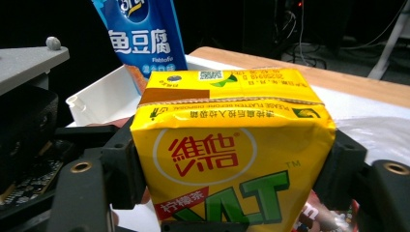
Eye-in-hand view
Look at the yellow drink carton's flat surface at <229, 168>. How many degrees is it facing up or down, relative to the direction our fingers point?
11° down.
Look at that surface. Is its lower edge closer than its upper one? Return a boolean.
False
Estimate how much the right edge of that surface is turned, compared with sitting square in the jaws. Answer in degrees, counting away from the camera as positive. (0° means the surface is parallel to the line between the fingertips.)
-2
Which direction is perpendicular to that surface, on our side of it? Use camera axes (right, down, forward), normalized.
(-0.03, 0.47, -0.88)
